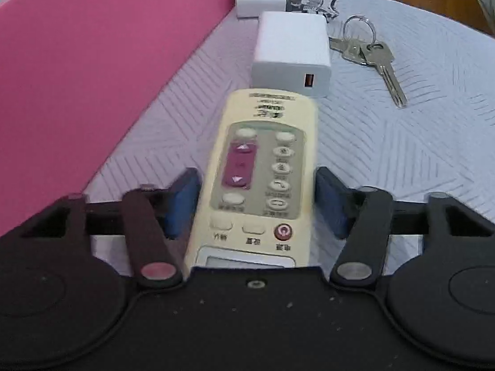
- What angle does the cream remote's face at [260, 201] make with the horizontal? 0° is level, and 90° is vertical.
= 3 degrees
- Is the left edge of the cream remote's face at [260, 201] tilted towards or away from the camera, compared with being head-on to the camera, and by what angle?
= 2 degrees away from the camera
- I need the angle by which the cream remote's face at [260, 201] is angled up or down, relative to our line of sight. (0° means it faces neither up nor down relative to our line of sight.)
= 23 degrees up
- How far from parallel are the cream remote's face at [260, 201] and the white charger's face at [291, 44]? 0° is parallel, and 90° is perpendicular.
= 3 degrees
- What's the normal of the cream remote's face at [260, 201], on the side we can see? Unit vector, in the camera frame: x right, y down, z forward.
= x=-0.06, y=-0.44, z=-0.90
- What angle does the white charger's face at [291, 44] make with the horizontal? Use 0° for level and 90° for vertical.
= 1 degree
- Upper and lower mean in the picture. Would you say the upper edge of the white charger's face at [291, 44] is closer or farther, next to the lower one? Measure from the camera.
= farther
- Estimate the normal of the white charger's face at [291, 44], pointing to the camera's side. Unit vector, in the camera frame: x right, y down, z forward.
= x=-0.01, y=-0.46, z=-0.89
